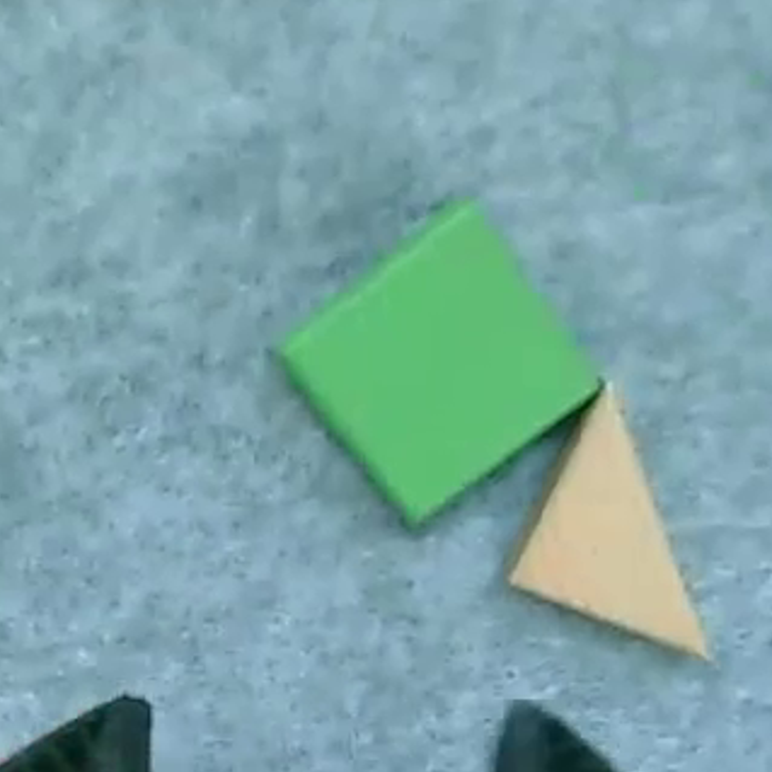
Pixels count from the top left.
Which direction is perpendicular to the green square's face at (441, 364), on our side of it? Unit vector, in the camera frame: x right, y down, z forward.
[0.11, 0.16, -0.98]
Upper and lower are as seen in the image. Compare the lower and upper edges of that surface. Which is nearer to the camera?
The upper edge
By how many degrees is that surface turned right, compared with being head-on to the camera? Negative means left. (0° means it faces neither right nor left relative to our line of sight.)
9
